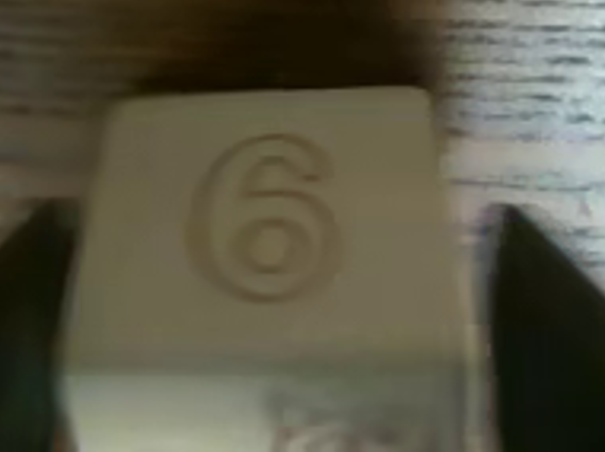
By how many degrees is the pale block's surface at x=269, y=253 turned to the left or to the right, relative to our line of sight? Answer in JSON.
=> {"direction": "left", "degrees": 5}
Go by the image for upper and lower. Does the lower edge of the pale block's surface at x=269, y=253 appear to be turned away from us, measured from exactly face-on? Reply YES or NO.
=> NO
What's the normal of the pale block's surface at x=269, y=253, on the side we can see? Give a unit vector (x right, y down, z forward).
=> [-0.05, -0.63, -0.77]
